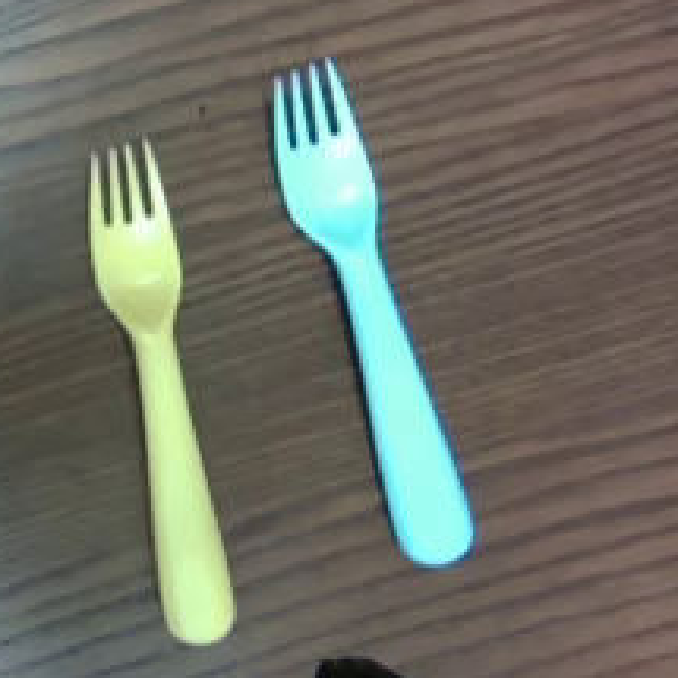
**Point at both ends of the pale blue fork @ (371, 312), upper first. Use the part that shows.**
(293, 72) and (451, 564)

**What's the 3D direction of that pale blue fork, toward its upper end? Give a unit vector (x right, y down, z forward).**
x=-0.27, y=-0.93, z=-0.24

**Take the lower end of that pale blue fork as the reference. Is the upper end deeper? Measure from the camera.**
Nope

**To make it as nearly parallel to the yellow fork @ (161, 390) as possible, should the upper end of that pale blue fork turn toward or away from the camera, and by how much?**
Turn it away from the camera by 3°

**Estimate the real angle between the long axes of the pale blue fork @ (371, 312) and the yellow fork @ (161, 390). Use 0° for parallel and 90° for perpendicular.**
8°

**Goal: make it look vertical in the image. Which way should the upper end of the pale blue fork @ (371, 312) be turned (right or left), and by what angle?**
Turn it right by 18°

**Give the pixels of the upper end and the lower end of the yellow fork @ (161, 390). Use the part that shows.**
(116, 147) and (207, 644)

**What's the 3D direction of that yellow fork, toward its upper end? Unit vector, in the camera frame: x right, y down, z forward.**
x=-0.14, y=-0.97, z=-0.19

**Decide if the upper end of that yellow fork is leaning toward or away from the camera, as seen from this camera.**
Toward the camera

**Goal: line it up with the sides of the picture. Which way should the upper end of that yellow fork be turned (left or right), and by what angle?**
Turn it right by 10°

